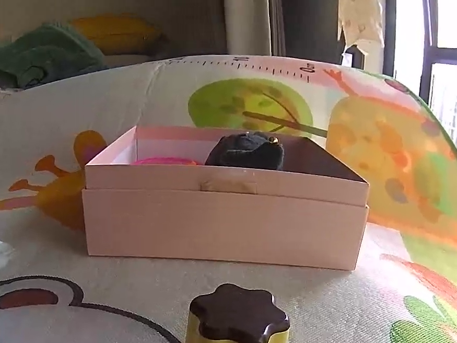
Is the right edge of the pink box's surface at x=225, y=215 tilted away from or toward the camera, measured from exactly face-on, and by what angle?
away by 2 deg

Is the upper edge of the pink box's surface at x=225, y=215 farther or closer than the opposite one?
closer

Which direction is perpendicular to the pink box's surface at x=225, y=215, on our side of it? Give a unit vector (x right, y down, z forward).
[0.05, 0.22, -0.98]

